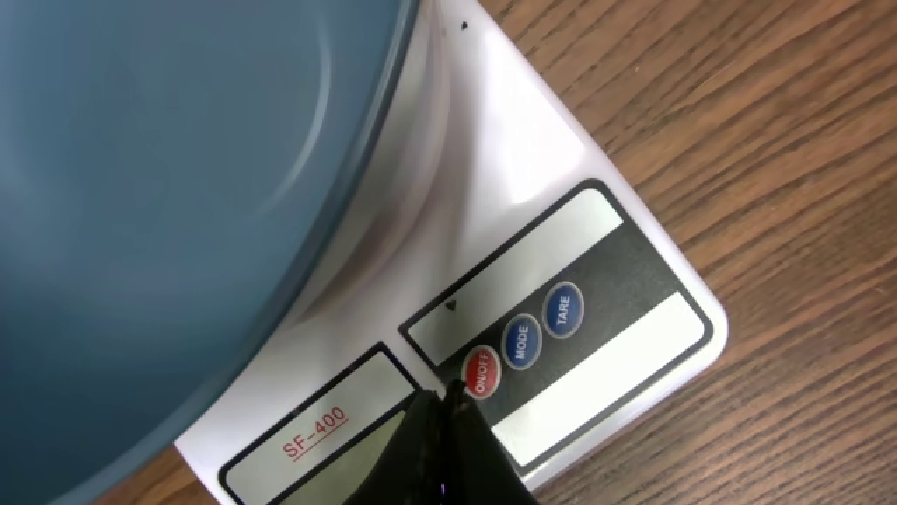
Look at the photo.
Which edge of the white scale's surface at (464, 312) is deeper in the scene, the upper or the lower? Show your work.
Normal (right, down, forward): x=-0.07, y=0.10, z=-0.99
Result: The lower edge.
